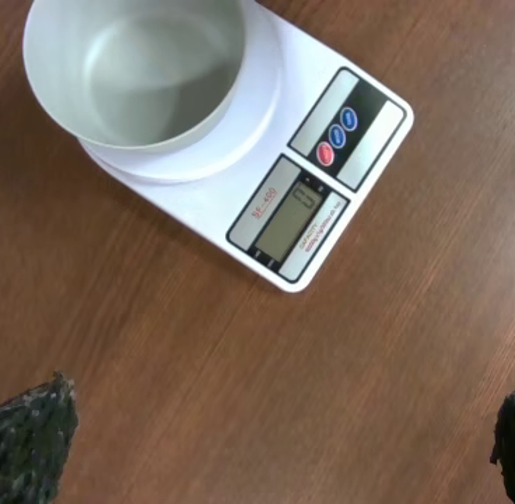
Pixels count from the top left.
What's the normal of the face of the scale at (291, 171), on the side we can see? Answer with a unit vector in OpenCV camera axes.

(0.02, -0.05, -1.00)

